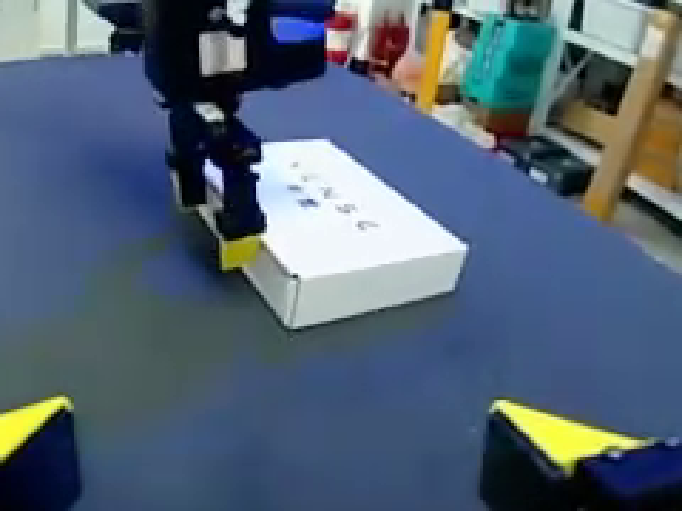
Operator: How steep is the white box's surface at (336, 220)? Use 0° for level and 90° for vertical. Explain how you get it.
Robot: Normal (right, down, forward): x=0.18, y=-0.82, z=-0.54
Up: x=0.17, y=-0.84, z=-0.52
Result: 2 degrees
